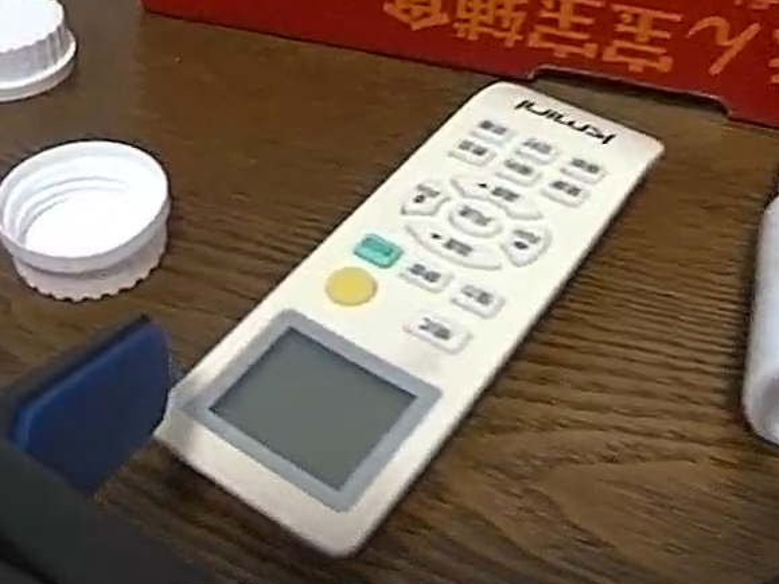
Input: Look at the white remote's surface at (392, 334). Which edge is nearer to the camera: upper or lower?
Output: the lower edge
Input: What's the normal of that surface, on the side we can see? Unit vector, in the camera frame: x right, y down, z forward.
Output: (-0.03, -0.65, -0.76)
